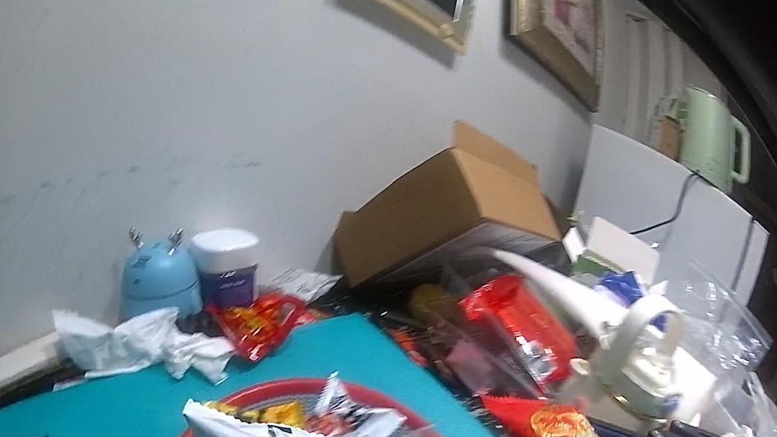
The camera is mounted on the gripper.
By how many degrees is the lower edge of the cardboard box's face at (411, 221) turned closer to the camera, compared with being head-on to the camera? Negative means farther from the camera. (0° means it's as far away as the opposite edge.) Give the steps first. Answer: Normal (right, down, forward): (-0.69, -0.01, -0.73)
Result: 1
